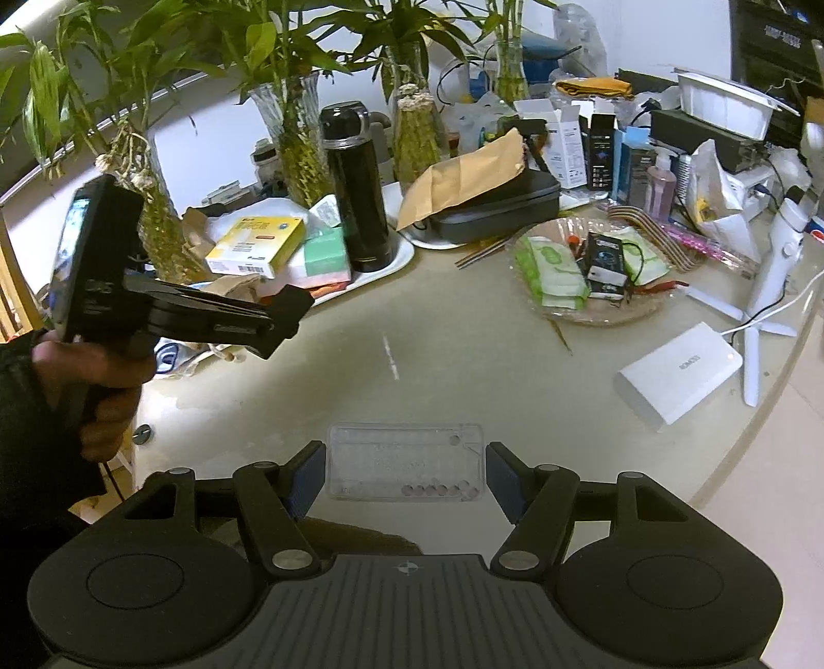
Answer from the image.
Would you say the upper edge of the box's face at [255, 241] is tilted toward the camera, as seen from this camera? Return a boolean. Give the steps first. Normal (right, down, forward): x=-0.05, y=-0.62, z=-0.78
Result: false
